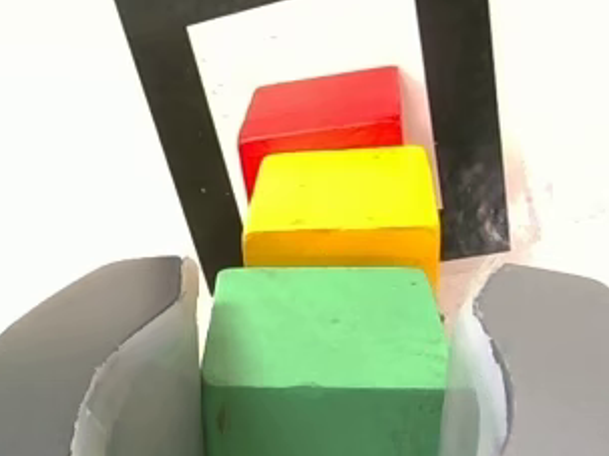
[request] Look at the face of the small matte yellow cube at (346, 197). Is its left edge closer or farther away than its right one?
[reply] farther away
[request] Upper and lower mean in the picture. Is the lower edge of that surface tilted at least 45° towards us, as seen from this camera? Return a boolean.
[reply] true
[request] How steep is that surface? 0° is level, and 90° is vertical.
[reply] 85°
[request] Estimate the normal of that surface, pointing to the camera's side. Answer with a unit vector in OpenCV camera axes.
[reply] (-0.10, -0.85, -0.53)
